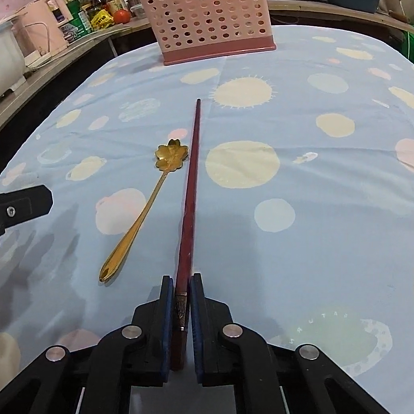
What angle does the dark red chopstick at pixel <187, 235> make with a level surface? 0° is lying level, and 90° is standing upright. 1 deg
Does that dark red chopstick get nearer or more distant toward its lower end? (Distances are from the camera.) Nearer
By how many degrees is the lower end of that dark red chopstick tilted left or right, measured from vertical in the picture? 5 deg left
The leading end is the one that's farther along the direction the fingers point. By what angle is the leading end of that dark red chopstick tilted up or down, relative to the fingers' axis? 40 deg up
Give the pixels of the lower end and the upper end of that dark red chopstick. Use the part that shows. <175, 370> and <198, 99>
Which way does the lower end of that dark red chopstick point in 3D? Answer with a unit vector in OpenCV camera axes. (-0.02, 0.78, -0.63)
